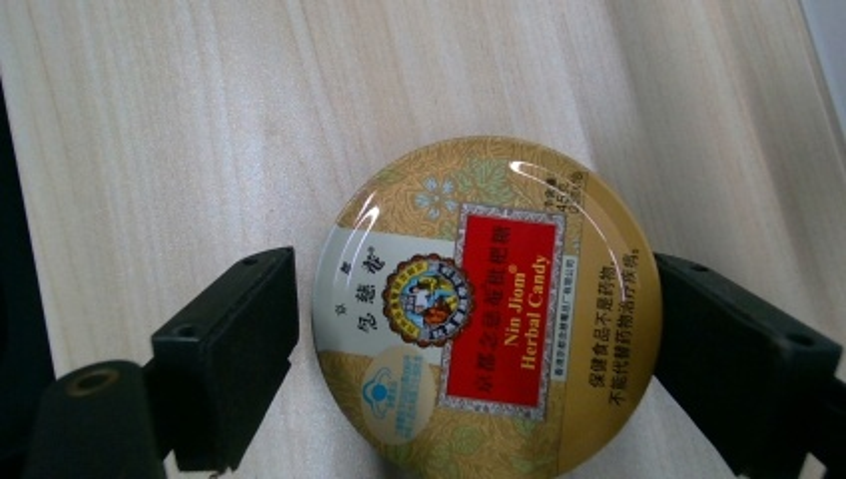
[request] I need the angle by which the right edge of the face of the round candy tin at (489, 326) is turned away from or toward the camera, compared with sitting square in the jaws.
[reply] 3 deg toward
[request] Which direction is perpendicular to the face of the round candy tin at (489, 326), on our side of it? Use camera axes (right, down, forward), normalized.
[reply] (-0.04, -0.08, -1.00)
